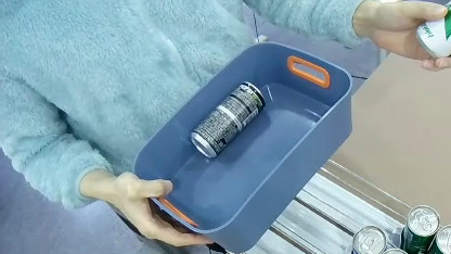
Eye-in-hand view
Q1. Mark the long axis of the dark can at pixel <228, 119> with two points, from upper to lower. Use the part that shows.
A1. <258, 89> and <199, 151>

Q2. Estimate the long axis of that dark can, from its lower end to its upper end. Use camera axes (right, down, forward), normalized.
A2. (0.65, -0.70, 0.30)

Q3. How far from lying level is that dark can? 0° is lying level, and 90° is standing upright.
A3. 0°

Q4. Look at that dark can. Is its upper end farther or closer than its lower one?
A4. farther

